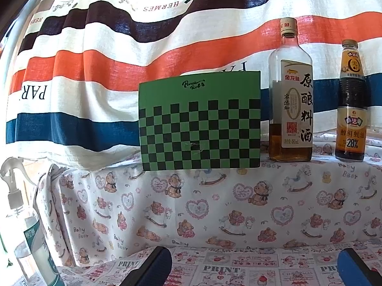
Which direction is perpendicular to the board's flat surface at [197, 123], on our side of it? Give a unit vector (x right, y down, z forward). [-0.27, 0.12, -0.96]
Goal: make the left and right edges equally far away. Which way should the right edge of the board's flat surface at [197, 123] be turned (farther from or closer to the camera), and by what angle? Turn it farther from the camera by 14°.
